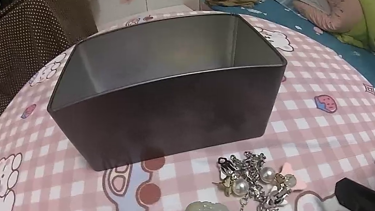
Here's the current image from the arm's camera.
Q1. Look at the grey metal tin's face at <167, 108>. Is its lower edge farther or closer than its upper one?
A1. farther

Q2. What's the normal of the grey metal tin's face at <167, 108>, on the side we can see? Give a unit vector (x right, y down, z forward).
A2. x=0.19, y=0.67, z=-0.72

